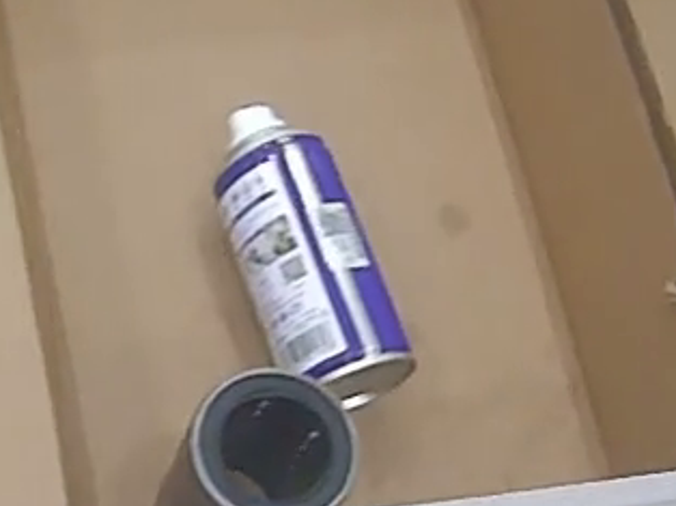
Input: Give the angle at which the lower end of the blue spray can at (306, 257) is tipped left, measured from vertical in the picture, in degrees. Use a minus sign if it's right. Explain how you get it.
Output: Ends: lower (364, 405); upper (245, 104)
Result: -22
